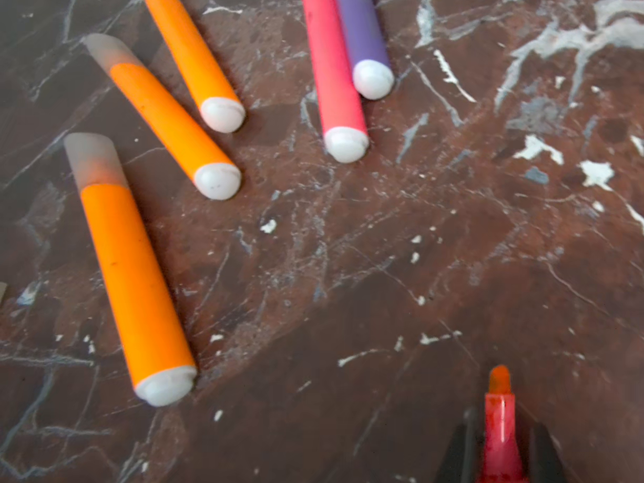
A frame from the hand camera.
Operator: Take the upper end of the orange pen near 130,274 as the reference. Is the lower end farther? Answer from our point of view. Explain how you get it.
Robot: Ends: lower 171,403; upper 86,133
Axis, upper to lower (right, down, forward): [0.39, 0.69, -0.61]
Result: no
